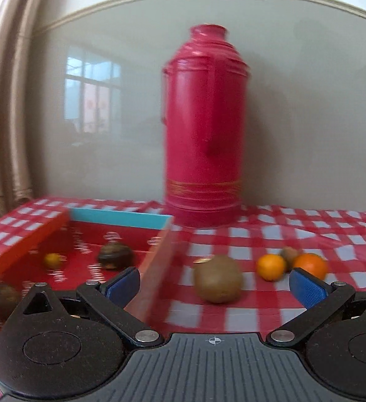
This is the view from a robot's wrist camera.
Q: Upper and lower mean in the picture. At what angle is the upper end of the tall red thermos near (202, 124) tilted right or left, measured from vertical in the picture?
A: Left by 1 degree.
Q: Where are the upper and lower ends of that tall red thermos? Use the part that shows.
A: (201, 24) and (204, 227)
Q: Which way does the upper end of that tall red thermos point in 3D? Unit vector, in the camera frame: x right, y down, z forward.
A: (-0.06, -0.94, -0.34)
